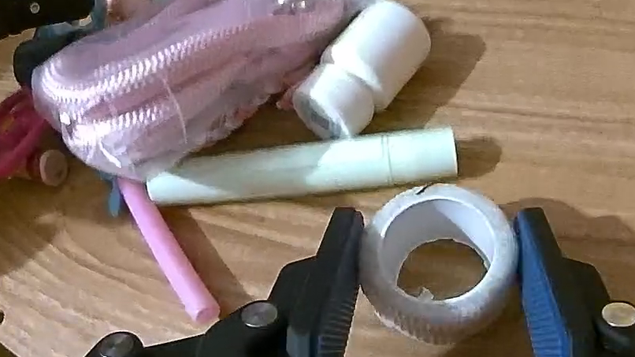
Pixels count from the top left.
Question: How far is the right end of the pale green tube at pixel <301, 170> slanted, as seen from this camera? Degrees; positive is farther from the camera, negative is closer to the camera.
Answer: -17

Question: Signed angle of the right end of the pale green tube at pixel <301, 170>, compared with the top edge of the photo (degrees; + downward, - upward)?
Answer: -6

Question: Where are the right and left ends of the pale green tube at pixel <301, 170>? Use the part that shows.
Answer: <457, 152> and <146, 185>

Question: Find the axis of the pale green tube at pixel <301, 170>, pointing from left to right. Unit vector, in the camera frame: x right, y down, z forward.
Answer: [0.96, -0.11, -0.24]

